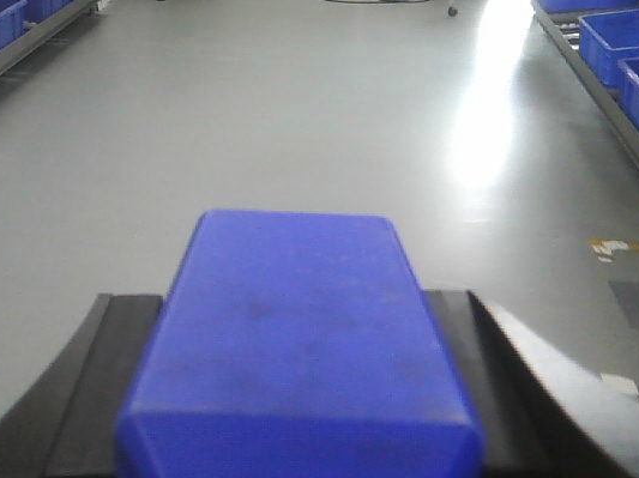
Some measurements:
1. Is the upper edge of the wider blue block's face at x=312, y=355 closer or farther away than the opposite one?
Farther away.
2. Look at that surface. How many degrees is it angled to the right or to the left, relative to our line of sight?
Right by 4°.
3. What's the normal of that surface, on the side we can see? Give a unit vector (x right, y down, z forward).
(0.04, -0.88, -0.48)
